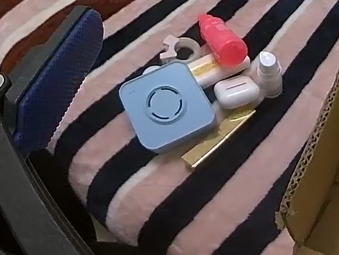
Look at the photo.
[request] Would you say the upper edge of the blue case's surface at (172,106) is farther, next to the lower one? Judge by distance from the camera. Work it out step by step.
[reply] Normal (right, down, forward): (-0.22, -0.25, -0.94)
Result: Yes.
